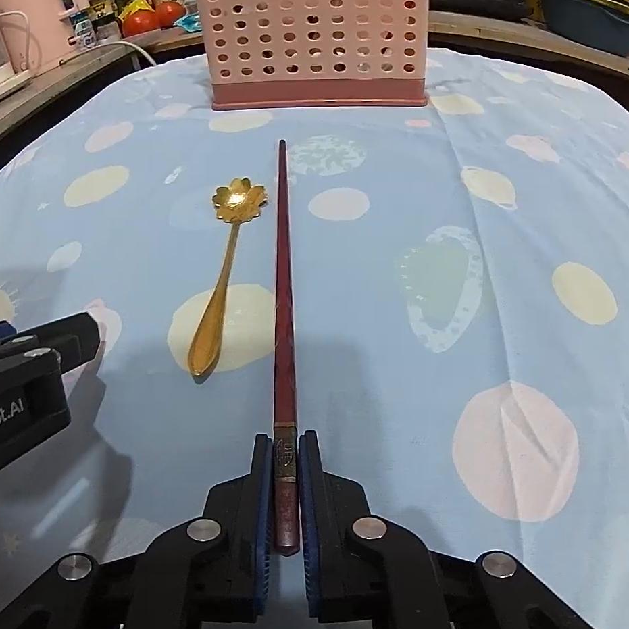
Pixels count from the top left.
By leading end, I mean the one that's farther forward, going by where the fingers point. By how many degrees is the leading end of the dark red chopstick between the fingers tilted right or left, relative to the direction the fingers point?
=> 1 degree left.
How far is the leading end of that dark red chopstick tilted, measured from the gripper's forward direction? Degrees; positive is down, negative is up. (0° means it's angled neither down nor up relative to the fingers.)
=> -36
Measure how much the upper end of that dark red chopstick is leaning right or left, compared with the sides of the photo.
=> 1 degree left.
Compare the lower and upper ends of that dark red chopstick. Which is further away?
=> Upper.
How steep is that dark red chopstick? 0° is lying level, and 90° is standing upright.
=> 2 degrees.
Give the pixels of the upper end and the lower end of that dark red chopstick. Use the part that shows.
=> (282,140) and (286,555)
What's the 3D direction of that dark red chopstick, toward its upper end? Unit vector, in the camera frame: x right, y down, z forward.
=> x=-0.06, y=-0.73, z=0.69
